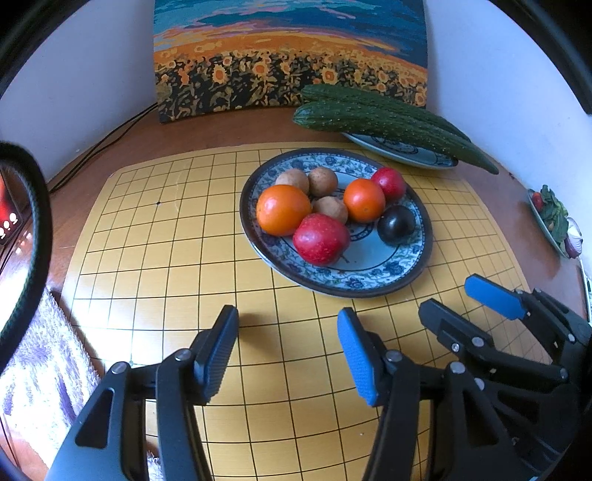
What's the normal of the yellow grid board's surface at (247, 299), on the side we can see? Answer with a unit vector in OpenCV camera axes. [0.07, -0.59, -0.80]
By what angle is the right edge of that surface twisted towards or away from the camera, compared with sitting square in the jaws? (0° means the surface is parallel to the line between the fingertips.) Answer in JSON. {"direction": "away", "degrees": 1}
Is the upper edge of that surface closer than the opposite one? No.
